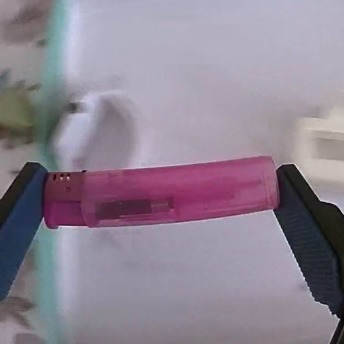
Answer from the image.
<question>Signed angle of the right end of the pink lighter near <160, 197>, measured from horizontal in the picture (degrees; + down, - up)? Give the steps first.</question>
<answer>Ends: right <278, 180>; left <41, 203>
Result: -5</answer>
